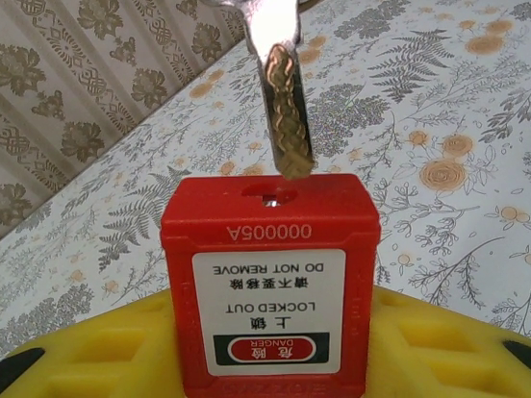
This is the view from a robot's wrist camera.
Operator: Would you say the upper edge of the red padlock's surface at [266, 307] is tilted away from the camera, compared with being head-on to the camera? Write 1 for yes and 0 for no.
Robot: 0
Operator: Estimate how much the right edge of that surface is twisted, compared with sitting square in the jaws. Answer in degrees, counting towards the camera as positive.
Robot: 1
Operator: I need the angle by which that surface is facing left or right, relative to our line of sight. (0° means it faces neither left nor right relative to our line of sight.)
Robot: left by 1°
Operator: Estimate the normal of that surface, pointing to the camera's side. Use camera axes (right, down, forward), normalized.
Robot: [-0.02, 0.41, -0.91]
